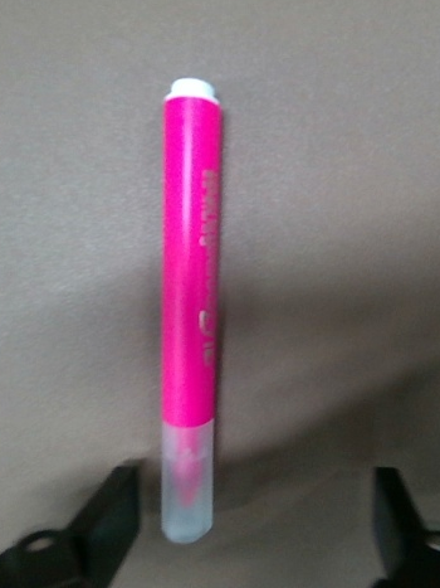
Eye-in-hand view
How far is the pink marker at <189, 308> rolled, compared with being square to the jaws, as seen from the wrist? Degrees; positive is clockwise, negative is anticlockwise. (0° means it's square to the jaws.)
4
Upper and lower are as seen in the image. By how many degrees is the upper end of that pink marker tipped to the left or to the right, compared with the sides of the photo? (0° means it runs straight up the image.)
1° to the right
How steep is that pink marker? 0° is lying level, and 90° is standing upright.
2°
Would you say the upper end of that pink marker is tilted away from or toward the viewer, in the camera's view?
Toward the viewer
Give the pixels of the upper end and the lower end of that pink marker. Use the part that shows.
<195, 78> and <185, 542>
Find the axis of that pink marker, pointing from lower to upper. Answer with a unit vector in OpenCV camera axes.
(0.03, -0.99, -0.13)
